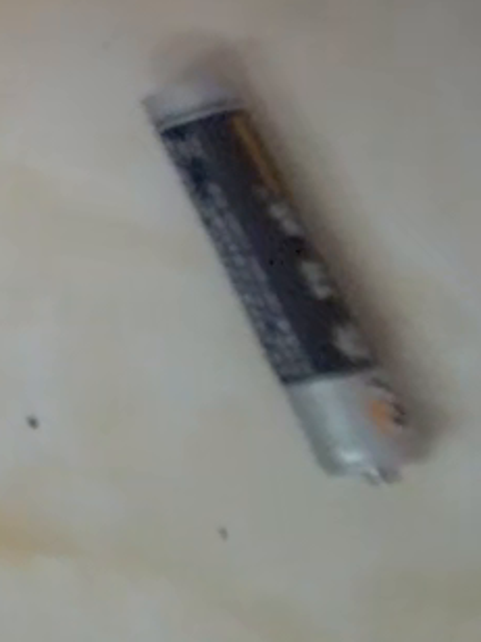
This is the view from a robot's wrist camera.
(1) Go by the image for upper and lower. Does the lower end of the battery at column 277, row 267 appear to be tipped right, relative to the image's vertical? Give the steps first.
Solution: Ends: lower column 383, row 481; upper column 182, row 76
Result: yes
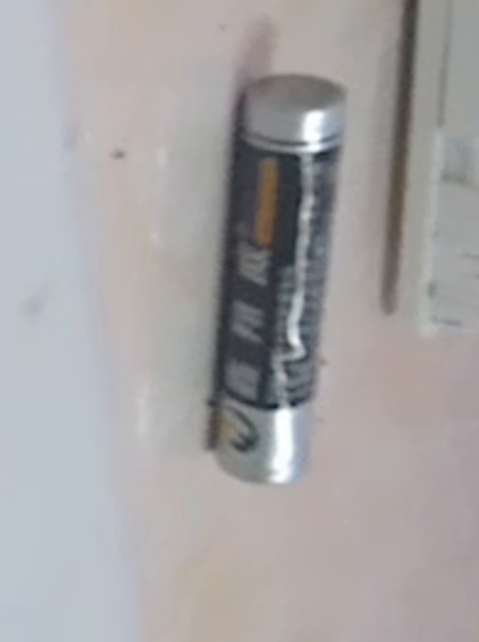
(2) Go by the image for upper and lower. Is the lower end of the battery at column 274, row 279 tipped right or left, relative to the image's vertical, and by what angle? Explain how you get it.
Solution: Ends: lower column 254, row 482; upper column 294, row 74
Result: left by 6 deg
